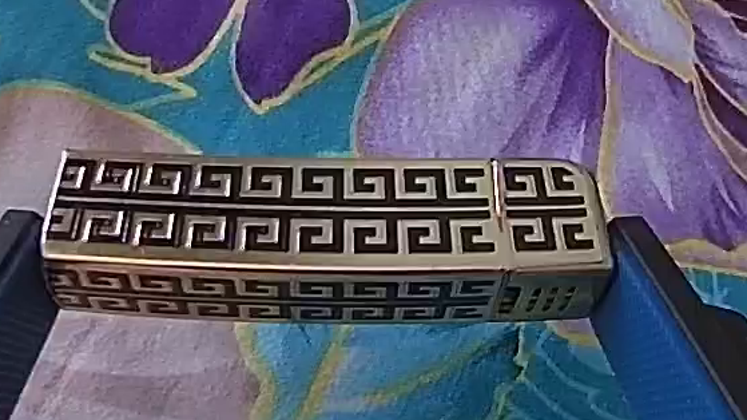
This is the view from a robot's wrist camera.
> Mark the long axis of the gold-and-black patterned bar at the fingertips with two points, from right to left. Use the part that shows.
[611, 236] and [43, 231]
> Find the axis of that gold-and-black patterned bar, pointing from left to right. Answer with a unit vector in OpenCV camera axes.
(1.00, 0.00, 0.08)
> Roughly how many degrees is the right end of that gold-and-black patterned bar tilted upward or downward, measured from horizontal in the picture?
1° downward
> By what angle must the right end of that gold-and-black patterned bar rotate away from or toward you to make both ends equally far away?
Turn it 2° toward me
